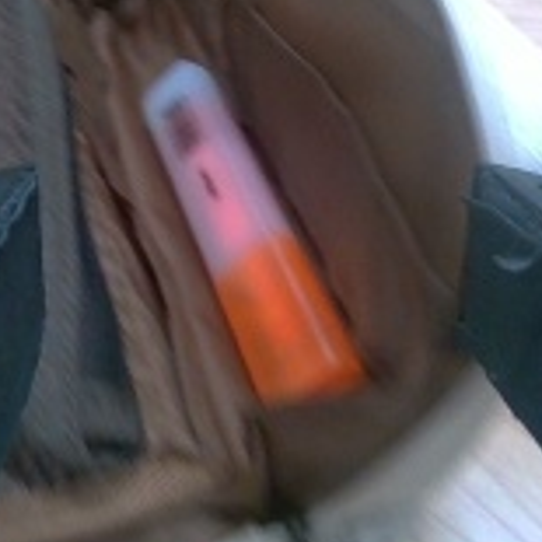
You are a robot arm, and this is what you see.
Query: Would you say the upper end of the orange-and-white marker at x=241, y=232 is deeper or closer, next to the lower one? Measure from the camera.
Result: Deeper
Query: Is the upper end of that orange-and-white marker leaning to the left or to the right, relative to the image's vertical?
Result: Left
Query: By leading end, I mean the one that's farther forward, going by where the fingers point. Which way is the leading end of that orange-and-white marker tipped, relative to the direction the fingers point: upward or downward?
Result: Up
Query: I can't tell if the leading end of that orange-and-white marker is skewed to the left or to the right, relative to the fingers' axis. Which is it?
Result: Left
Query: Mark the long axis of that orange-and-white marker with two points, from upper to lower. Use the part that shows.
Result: x=165, y=68 and x=321, y=403
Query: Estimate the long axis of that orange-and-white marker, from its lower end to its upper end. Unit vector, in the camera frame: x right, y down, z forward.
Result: x=-0.36, y=-0.76, z=0.54
